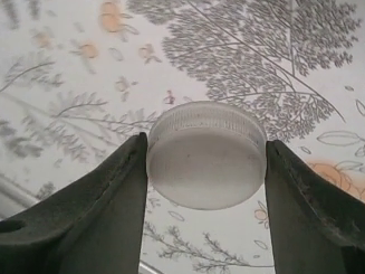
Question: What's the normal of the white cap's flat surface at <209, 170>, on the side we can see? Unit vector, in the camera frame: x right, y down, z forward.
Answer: [-0.08, 0.61, -0.79]

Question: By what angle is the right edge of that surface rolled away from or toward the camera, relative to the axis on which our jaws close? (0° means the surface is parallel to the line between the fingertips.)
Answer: 1° toward the camera

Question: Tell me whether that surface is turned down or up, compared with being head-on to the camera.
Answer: Down

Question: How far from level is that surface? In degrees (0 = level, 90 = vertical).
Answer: 19°

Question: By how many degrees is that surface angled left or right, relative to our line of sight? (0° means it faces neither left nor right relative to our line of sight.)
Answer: 2° left

